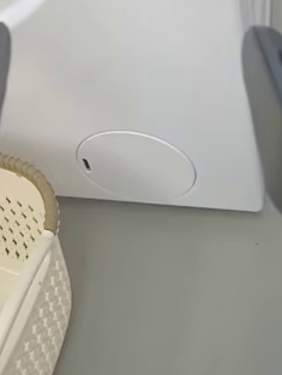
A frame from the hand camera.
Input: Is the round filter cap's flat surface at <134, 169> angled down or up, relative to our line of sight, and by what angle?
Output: Down by 55 deg.
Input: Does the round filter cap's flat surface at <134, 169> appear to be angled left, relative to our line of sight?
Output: Yes.
